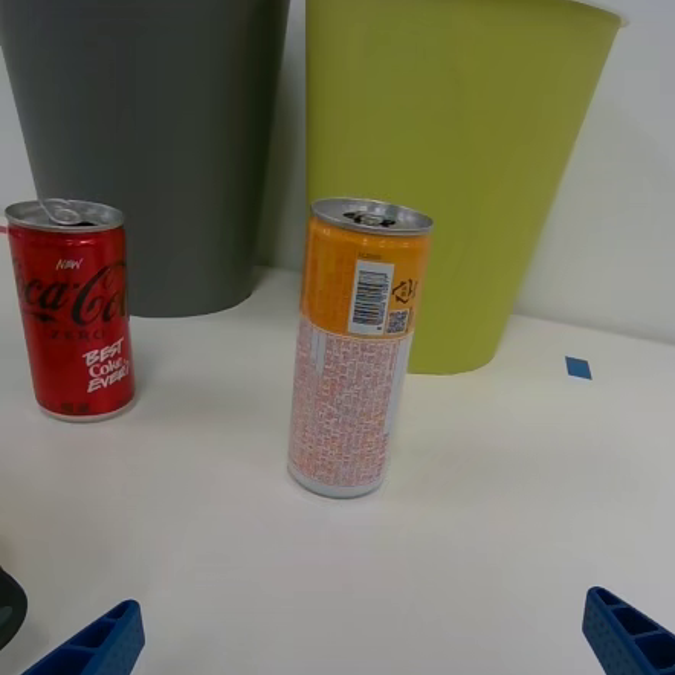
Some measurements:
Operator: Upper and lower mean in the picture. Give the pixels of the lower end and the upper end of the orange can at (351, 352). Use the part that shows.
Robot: (328, 496) and (375, 200)
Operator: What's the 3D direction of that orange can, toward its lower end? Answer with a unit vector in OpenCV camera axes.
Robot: (-0.13, 0.90, 0.41)
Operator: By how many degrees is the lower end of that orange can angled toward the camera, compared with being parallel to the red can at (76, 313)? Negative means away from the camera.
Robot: -2
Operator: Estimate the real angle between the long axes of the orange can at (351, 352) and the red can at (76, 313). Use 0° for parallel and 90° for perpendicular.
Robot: 2 degrees
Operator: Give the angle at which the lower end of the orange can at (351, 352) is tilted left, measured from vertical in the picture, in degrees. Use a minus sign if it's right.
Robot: 9
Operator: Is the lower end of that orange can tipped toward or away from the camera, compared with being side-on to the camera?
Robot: Away
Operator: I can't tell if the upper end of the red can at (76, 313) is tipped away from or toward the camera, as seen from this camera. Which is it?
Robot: Toward
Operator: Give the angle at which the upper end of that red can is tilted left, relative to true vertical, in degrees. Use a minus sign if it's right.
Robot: -2
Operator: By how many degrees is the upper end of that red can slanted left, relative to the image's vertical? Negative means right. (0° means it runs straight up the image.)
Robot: 5
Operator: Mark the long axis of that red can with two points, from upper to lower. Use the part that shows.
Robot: (67, 199) and (85, 420)
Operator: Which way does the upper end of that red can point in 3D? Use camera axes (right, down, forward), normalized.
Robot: (0.15, -0.91, -0.38)
